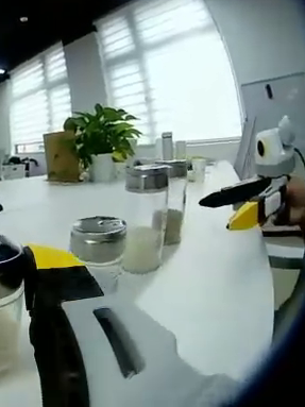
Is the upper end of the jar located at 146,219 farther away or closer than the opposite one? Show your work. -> Ends: upper 149,165; lower 137,272
Axis, lower to upper (right, down, forward): [0.04, -0.98, -0.18]
Result: closer
